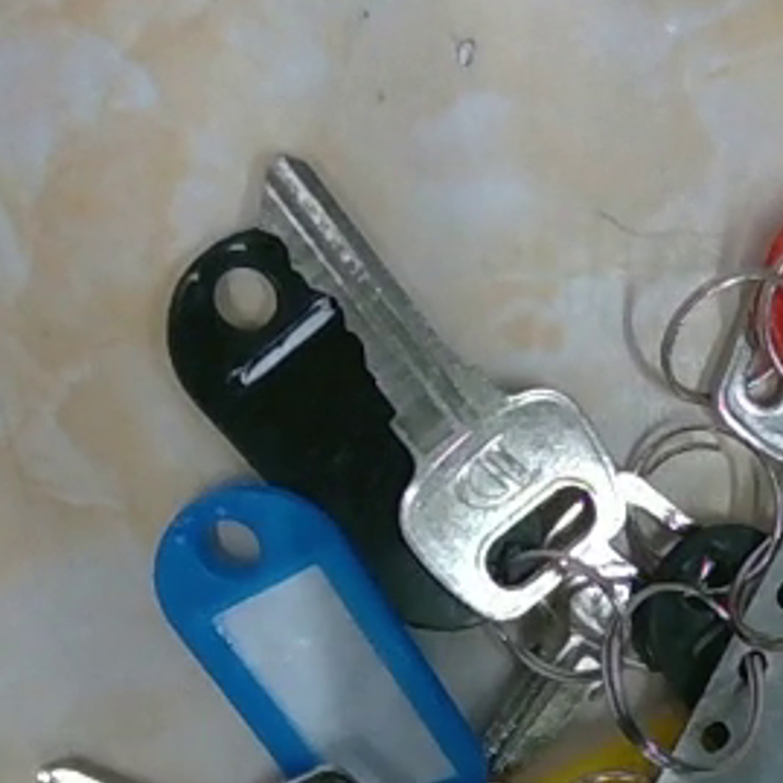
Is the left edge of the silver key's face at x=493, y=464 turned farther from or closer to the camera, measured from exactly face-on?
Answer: closer
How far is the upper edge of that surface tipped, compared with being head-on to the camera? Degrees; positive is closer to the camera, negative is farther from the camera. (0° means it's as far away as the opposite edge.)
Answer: -5
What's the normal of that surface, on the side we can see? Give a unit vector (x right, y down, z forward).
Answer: x=0.17, y=-0.13, z=-0.98
